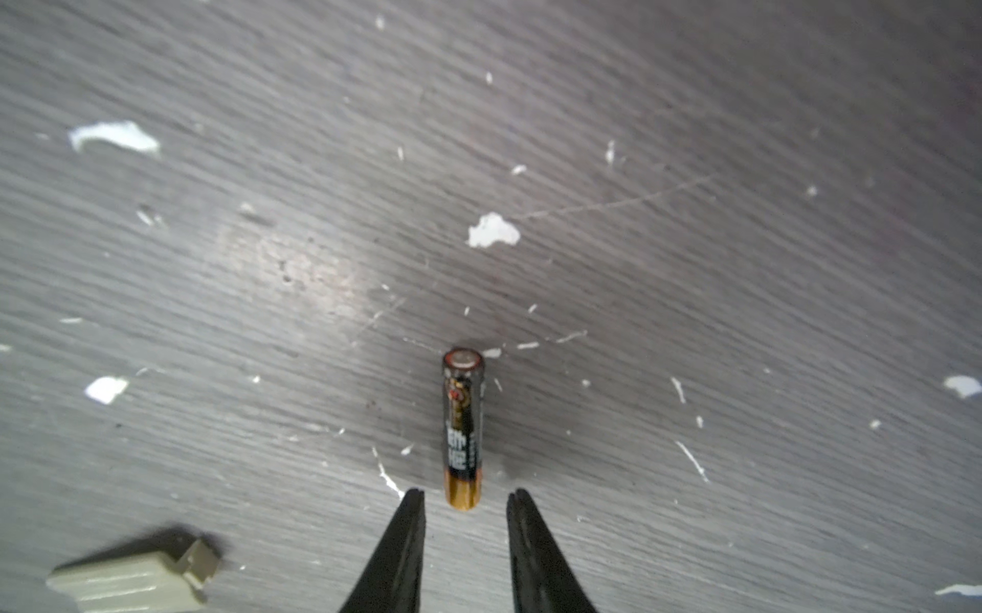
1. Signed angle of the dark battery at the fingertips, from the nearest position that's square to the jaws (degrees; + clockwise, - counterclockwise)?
0
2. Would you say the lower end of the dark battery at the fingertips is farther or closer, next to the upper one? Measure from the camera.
Farther
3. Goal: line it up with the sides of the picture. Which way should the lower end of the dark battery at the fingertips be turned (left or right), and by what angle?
0 degrees
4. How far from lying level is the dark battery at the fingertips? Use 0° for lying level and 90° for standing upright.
2 degrees
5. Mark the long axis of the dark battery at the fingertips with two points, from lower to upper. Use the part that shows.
x=463, y=510 and x=463, y=347
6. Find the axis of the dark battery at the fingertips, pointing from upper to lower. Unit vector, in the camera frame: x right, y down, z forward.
[-0.03, 0.93, 0.37]
